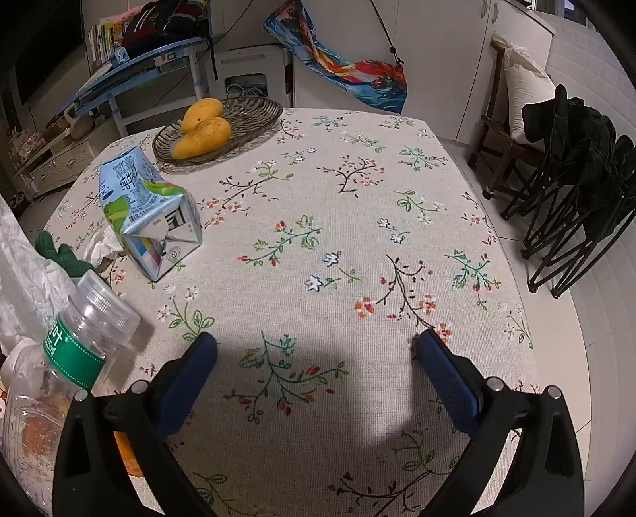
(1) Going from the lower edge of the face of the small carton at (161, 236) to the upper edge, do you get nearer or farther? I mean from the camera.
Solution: nearer
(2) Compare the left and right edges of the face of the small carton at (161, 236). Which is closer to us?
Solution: the left edge
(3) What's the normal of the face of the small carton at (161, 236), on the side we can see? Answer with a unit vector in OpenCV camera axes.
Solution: (0.76, 0.55, -0.33)
